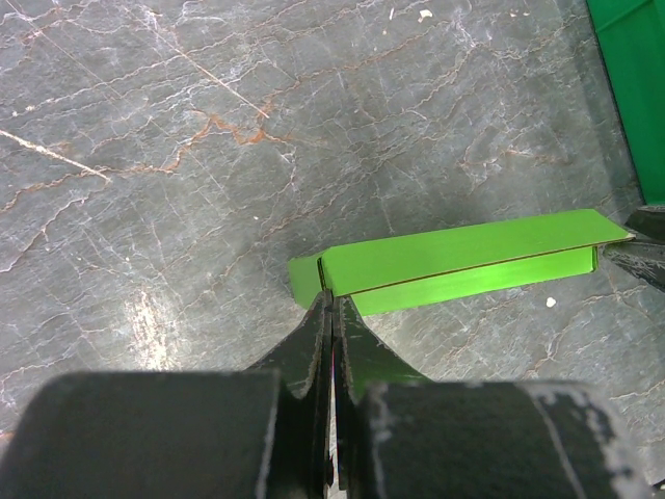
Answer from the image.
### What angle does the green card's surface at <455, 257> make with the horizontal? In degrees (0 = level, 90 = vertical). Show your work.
Normal (right, down, forward): x=0.02, y=-0.77, z=-0.64
Up: x=0.23, y=-0.03, z=-0.97
Result: 49 degrees

